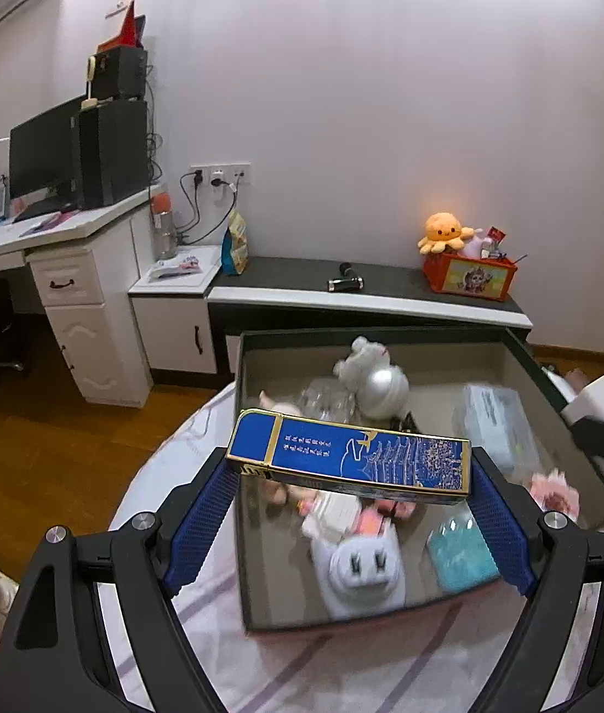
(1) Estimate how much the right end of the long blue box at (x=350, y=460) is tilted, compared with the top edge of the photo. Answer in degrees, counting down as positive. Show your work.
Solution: Ends: right (x=472, y=473); left (x=230, y=438)
Result: 8
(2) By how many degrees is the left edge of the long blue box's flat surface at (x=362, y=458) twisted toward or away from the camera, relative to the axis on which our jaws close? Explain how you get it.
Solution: Normal (right, down, forward): x=-0.03, y=-0.64, z=-0.77
Line between the fingertips: x=0.99, y=0.01, z=-0.12
Result: 4° toward.
